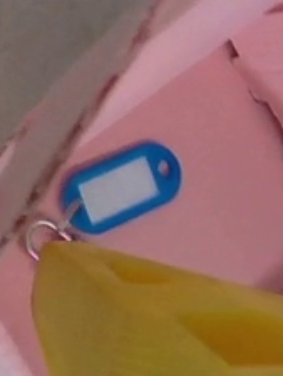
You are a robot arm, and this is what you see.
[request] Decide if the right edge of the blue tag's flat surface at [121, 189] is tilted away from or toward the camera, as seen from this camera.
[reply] Away
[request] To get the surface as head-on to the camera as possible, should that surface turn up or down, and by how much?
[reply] Turn it up by 5 degrees
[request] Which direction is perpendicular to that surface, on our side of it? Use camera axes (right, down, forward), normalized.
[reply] (0.64, 0.07, -0.77)
